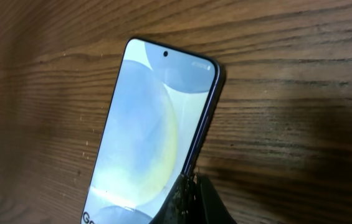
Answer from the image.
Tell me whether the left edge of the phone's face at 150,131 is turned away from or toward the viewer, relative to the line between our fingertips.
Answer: Away.
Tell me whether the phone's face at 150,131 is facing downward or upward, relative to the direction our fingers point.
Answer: Up.
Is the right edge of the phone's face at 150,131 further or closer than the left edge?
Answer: Closer.
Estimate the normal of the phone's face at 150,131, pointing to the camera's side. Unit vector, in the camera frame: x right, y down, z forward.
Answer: (-0.55, 0.01, -0.84)
